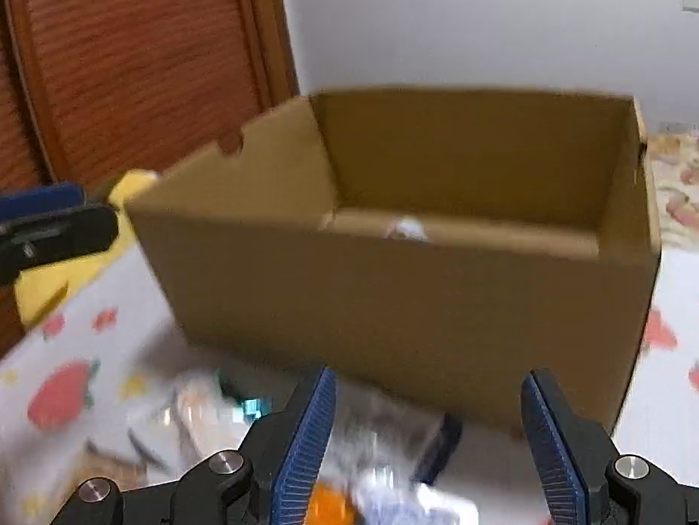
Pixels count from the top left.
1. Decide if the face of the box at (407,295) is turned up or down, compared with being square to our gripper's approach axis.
Down
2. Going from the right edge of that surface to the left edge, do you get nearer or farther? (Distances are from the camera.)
Farther
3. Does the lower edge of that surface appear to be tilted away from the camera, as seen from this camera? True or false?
True
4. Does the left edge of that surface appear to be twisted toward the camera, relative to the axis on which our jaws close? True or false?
False
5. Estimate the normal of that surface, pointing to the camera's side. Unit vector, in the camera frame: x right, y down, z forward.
x=-0.46, y=0.59, z=-0.66
